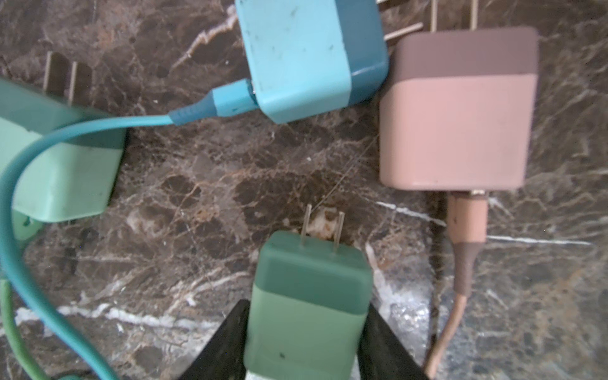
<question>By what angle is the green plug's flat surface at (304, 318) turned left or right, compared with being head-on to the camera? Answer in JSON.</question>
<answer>{"direction": "left", "degrees": 3}</answer>
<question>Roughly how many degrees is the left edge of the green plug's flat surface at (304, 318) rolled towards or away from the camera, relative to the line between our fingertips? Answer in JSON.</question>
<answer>{"direction": "away", "degrees": 4}</answer>
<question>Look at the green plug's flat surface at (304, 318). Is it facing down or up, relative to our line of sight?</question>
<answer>Down</answer>
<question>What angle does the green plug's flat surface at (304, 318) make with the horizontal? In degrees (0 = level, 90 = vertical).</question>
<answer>2 degrees</answer>
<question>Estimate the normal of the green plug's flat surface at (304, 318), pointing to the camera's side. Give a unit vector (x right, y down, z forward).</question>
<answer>x=-0.05, y=0.08, z=-1.00</answer>
